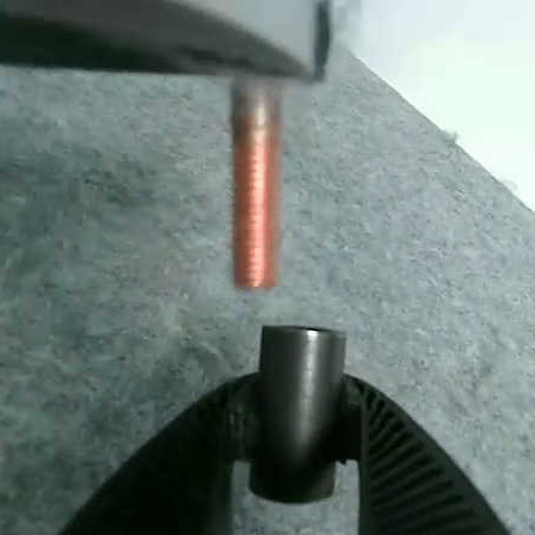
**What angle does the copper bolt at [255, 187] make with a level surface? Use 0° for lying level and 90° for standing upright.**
46 degrees

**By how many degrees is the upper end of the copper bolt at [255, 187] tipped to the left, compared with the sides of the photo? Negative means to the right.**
-1

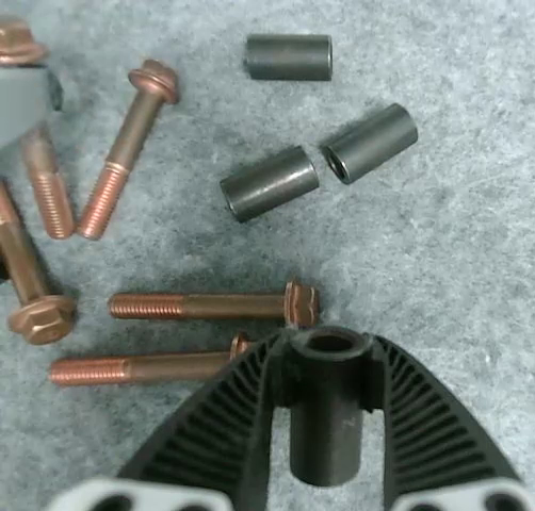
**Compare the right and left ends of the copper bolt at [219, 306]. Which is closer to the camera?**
the right end

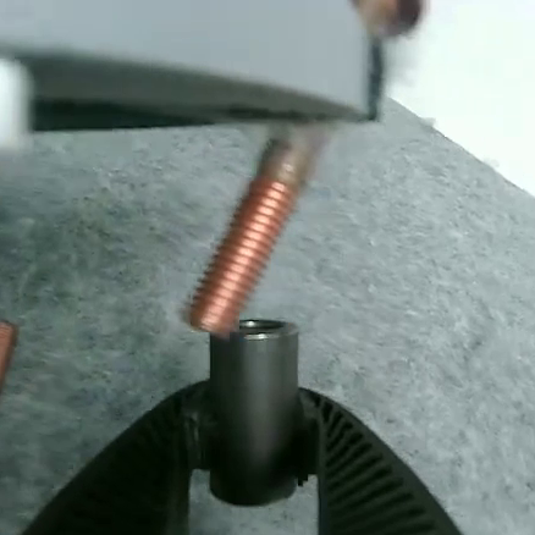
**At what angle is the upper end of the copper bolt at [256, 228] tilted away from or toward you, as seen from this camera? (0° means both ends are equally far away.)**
12 degrees away from me

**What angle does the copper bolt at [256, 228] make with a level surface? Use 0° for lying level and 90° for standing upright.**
41 degrees

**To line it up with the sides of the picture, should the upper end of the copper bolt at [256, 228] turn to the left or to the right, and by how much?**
turn it 25 degrees to the left

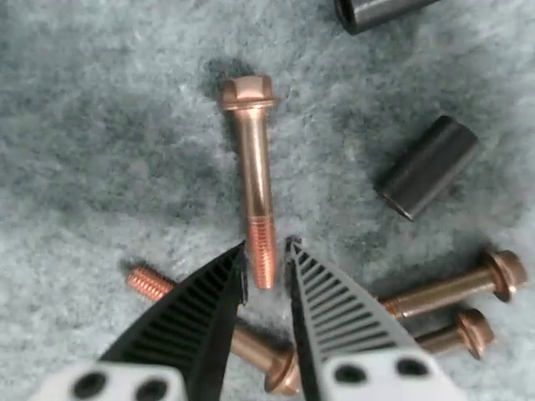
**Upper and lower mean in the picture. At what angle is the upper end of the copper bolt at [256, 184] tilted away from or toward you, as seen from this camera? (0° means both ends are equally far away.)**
15 degrees toward me

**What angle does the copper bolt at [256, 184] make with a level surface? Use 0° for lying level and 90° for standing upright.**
4 degrees

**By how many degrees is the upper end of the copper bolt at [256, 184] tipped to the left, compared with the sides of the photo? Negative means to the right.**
5

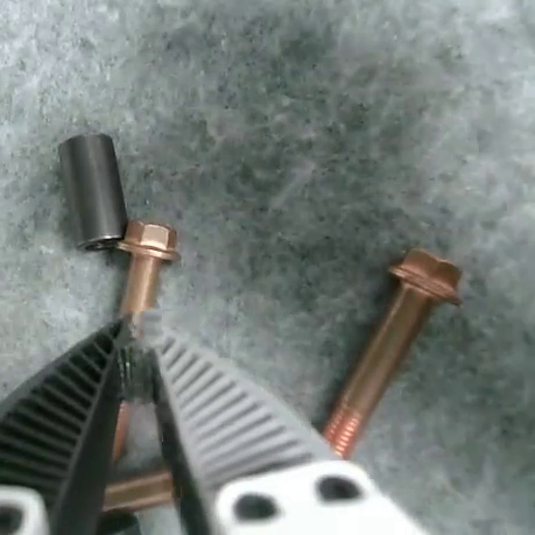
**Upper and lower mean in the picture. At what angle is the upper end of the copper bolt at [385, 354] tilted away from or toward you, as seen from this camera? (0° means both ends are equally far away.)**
7 degrees toward me

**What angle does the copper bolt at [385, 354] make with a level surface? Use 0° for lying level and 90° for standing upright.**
7 degrees

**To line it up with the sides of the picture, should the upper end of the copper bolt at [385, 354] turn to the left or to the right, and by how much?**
turn it 31 degrees to the left

